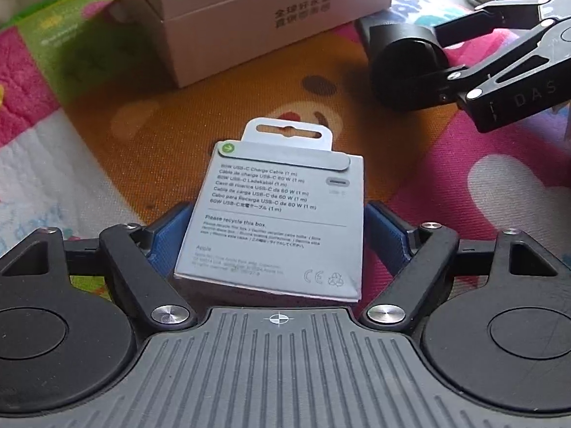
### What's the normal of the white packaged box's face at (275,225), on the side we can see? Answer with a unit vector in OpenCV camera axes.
x=0.01, y=-0.51, z=-0.86

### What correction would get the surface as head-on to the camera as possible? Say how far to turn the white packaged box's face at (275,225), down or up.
turn it down by 29°

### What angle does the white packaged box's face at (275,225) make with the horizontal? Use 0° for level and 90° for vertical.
2°

